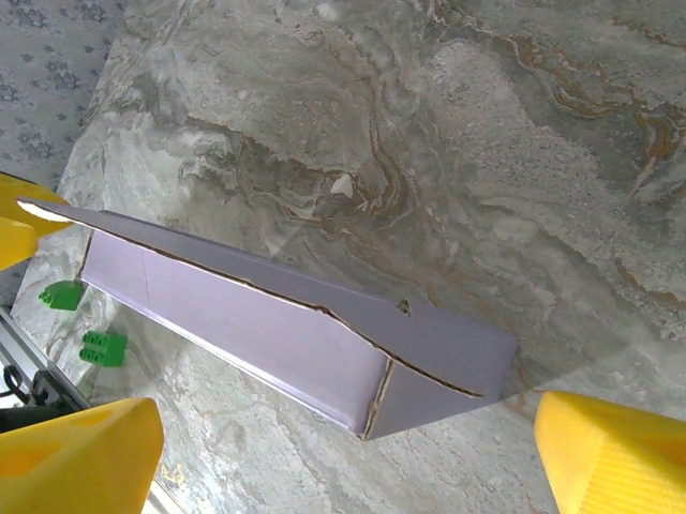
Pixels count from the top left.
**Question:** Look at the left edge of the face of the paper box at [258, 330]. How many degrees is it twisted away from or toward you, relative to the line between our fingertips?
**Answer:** 33° away

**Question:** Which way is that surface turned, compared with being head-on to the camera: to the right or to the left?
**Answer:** left

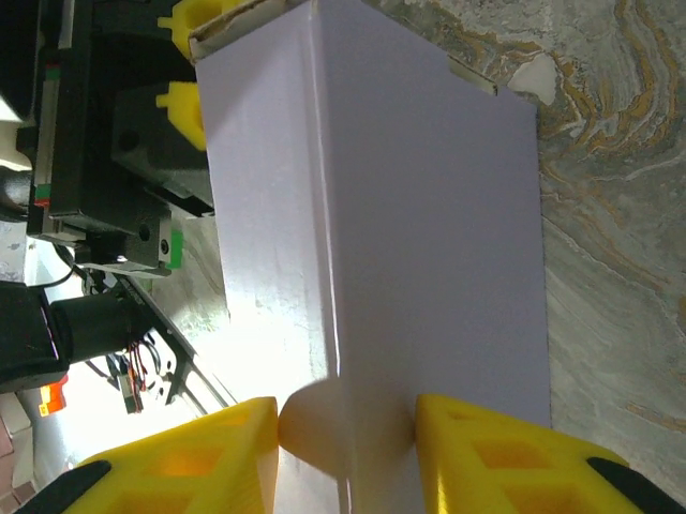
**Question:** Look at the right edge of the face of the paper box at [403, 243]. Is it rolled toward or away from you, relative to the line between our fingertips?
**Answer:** away

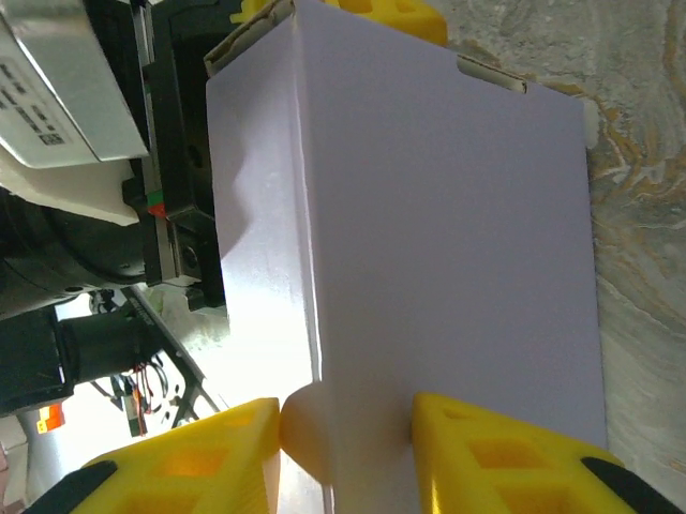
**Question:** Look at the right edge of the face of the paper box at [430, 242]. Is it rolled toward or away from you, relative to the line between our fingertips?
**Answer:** away

